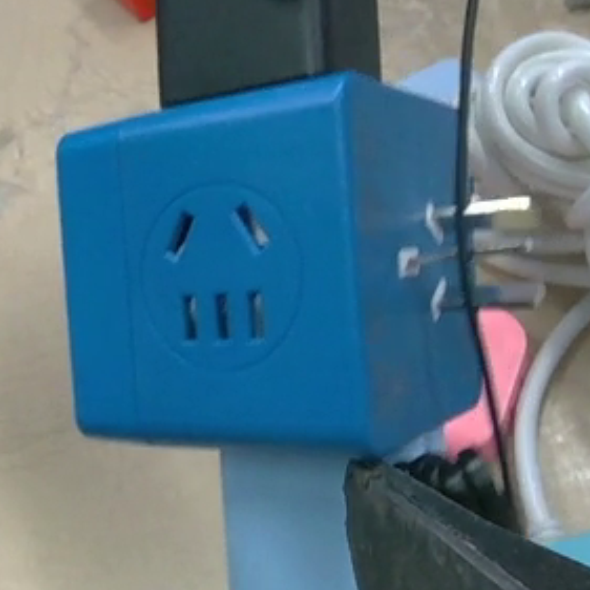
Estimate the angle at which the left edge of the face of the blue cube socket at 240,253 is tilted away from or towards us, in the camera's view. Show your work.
Normal (right, down, forward): x=-0.44, y=0.03, z=-0.90
Result: 29 deg away from us

